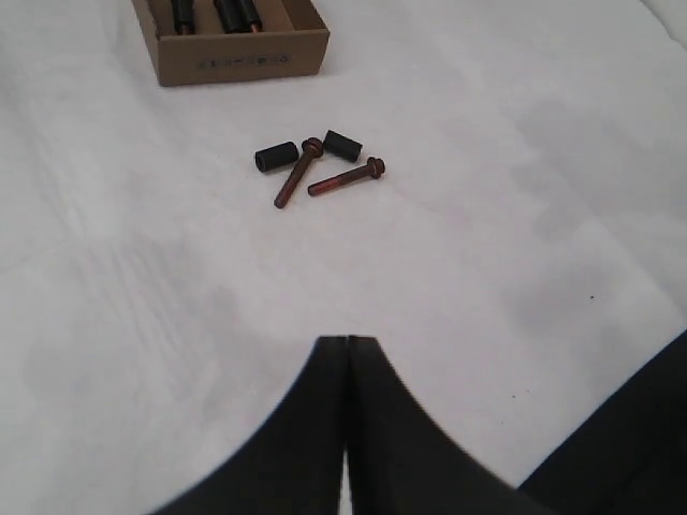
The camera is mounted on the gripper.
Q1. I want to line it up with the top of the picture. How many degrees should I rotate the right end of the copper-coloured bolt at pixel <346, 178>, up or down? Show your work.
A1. Ends: right <384, 164>; left <308, 192>
Result: Turn it 20 degrees down.

